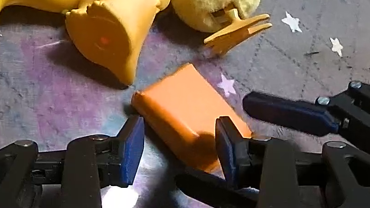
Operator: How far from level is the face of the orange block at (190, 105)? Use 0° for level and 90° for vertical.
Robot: 6 degrees
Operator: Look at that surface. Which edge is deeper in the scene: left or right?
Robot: The right edge
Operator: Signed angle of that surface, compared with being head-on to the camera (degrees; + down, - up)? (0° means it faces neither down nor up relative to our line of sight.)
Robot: -32
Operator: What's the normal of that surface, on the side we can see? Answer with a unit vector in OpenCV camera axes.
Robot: [0.35, -0.50, -0.79]
